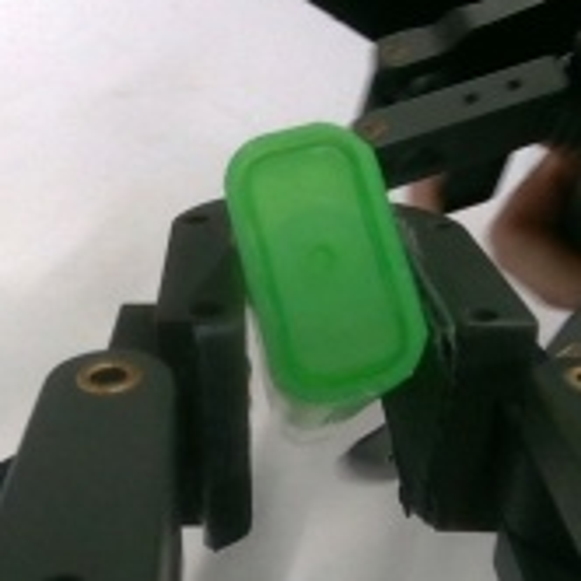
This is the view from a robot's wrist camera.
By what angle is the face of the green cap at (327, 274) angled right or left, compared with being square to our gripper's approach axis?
0°

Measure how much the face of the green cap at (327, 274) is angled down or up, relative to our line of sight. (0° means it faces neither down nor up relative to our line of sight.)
13° up

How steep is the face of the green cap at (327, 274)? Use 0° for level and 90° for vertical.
41°

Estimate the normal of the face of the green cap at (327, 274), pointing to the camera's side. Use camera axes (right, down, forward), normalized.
[0.04, -0.20, -0.98]

